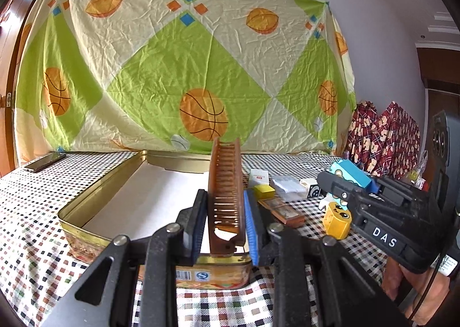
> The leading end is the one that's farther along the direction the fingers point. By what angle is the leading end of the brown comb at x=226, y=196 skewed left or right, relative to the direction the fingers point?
right by 1°
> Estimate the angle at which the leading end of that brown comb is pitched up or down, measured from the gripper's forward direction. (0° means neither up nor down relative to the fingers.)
up by 35°
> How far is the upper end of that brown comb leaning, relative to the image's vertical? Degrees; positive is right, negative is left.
0
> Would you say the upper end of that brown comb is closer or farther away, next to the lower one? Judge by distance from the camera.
farther away
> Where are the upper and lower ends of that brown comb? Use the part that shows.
x=226, y=138 and x=226, y=254
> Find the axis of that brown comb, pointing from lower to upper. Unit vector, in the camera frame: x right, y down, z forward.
[-0.01, -0.82, 0.57]
